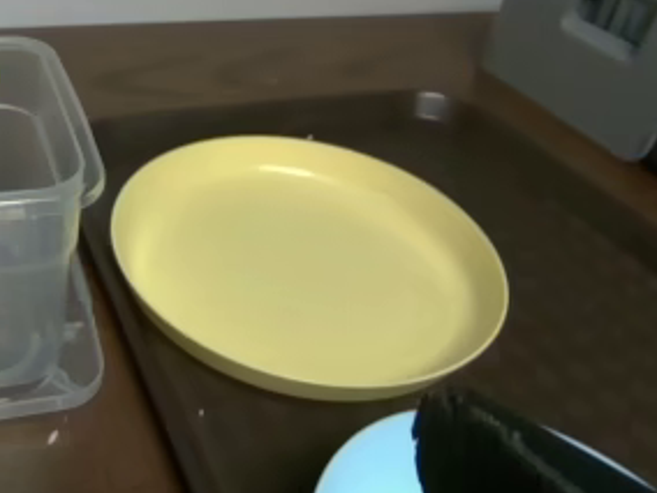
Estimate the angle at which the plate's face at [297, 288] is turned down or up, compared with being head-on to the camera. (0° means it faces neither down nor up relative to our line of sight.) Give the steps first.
Normal (right, down, forward): [0.23, -0.76, -0.61]
Result: 48° up
